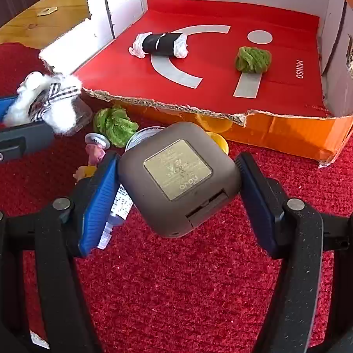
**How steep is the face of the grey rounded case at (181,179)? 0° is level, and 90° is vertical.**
6 deg

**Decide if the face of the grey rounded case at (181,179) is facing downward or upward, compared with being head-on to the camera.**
upward

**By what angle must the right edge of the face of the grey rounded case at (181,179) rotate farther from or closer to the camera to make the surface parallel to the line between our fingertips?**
turn it 2 deg farther from the camera

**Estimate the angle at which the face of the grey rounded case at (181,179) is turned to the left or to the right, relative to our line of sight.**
1 deg to the left

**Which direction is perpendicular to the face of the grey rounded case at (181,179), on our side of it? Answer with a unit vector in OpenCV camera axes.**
x=-0.03, y=-0.38, z=-0.92

